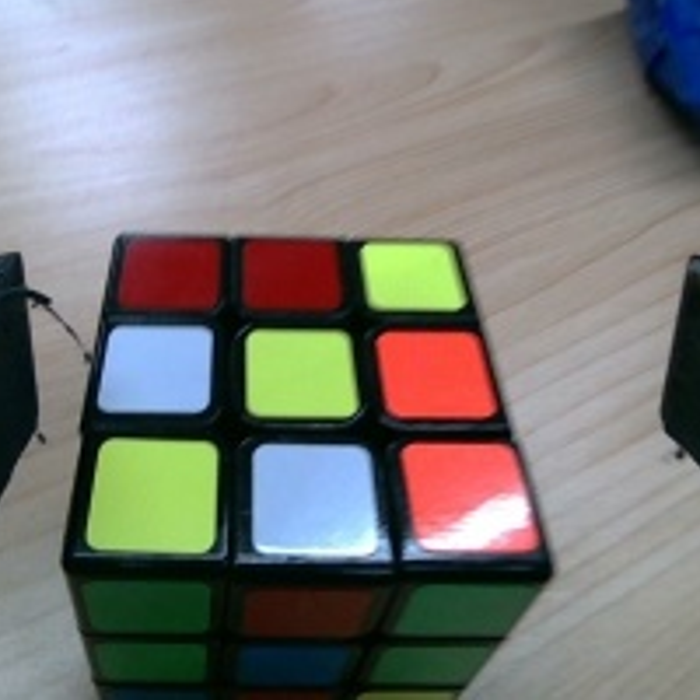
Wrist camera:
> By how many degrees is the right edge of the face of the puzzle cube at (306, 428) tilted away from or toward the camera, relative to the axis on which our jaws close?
Away by 3°.
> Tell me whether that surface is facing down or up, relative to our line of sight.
Up.
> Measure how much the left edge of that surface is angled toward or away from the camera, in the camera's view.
Toward by 6°.
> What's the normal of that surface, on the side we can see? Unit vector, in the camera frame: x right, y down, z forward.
x=0.13, y=-0.62, z=-0.77
